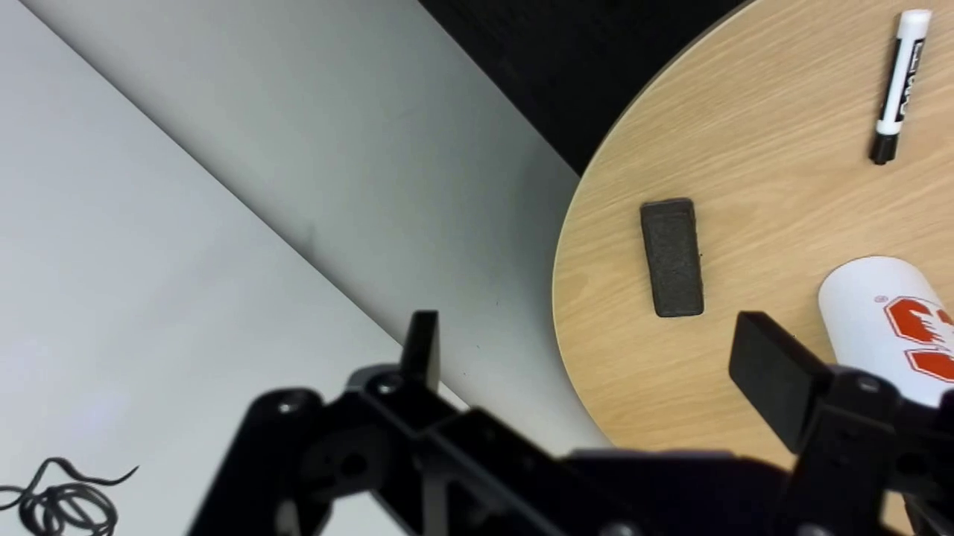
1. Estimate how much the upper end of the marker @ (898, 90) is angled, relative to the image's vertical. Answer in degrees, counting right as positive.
15
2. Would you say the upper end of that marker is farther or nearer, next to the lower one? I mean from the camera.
Nearer
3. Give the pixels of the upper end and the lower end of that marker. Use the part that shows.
(920, 9) and (878, 164)
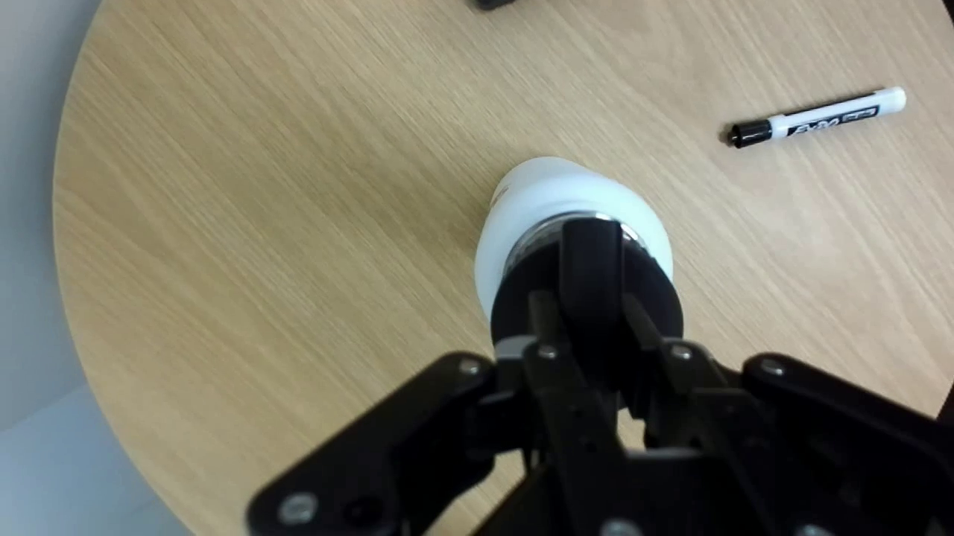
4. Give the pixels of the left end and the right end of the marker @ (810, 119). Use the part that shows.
(728, 138) and (906, 97)
